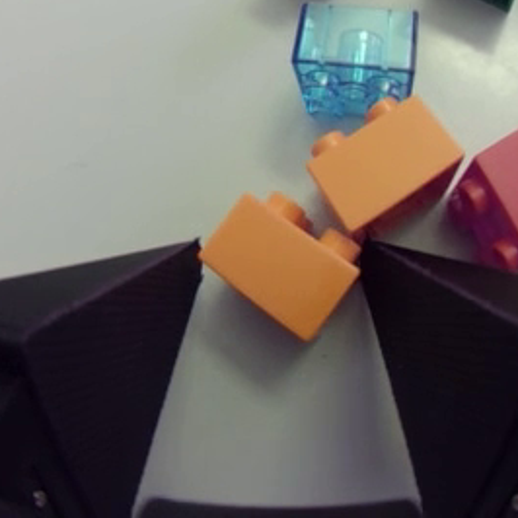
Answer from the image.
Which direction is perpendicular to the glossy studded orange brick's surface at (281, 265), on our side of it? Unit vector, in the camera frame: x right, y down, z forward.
(-0.26, -0.07, -0.96)
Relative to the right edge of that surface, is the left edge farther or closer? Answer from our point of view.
farther
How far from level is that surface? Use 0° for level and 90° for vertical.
2 degrees
